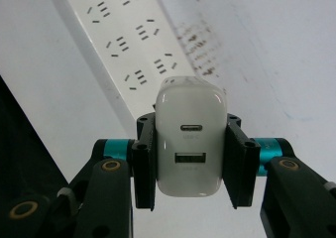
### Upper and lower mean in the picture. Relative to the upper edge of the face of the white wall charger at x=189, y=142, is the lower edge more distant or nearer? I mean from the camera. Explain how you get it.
Normal (right, down, forward): x=-0.01, y=0.24, z=-0.97
Result: More distant

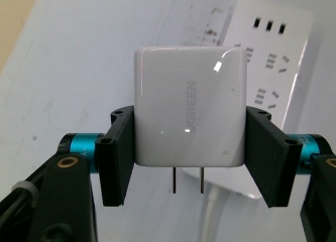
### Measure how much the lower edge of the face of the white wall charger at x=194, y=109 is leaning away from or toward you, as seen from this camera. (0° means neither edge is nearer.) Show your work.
Normal (right, down, forward): x=-0.05, y=0.06, z=-1.00
Result: 0°

